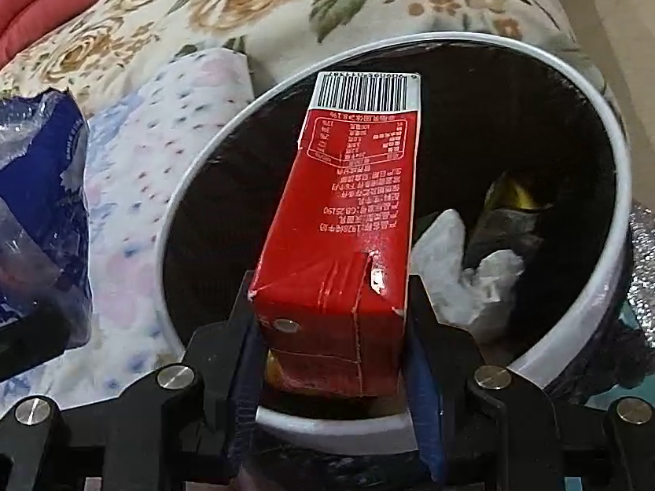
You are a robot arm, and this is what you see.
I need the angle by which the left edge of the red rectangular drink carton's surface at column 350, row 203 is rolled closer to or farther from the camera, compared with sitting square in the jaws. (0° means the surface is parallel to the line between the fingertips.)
4 deg farther from the camera.
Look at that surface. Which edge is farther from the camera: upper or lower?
The upper edge.
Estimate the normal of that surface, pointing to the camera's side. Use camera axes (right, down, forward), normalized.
(-0.07, -0.62, -0.78)
